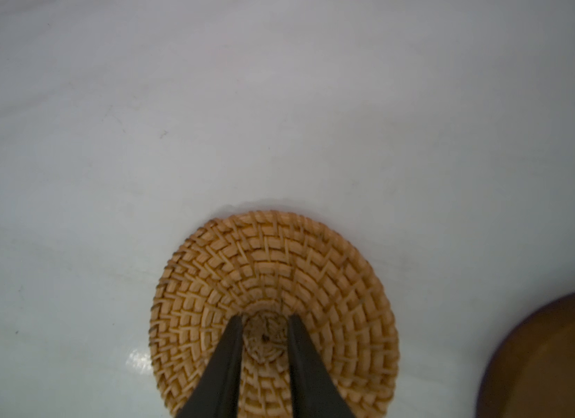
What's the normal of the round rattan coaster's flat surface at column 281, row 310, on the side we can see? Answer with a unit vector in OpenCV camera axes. [-0.03, 0.03, -1.00]
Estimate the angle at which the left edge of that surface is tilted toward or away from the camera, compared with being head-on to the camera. 4 degrees away from the camera
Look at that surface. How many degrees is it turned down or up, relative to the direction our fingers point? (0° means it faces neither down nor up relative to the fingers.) 27 degrees up
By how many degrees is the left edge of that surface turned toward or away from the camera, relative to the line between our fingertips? 7 degrees away from the camera
